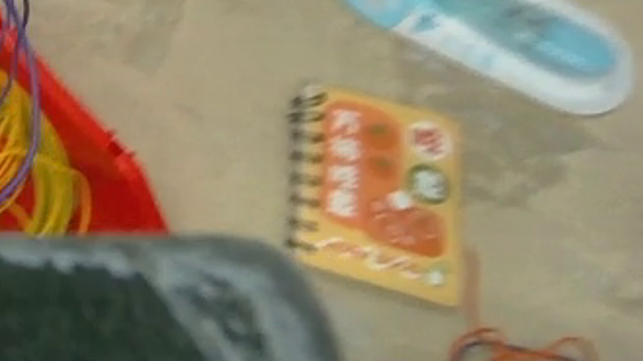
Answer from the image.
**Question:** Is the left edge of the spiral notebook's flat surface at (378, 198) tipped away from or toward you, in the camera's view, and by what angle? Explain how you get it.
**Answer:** Normal (right, down, forward): [0.37, -0.20, -0.91]
Result: Toward me by 25 degrees.

